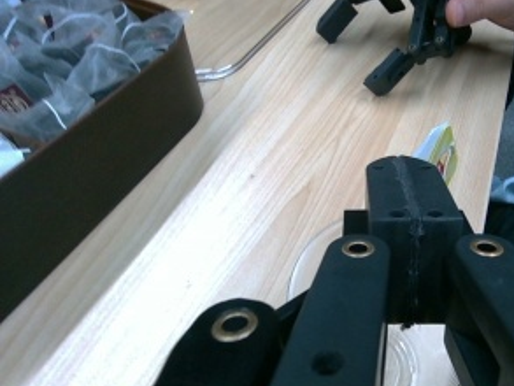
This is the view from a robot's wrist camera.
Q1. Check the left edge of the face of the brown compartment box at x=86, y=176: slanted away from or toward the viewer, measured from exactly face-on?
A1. Toward.

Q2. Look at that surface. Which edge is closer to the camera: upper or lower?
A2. Upper.

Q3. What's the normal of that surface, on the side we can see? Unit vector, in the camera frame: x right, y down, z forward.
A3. (0.86, 0.33, -0.39)

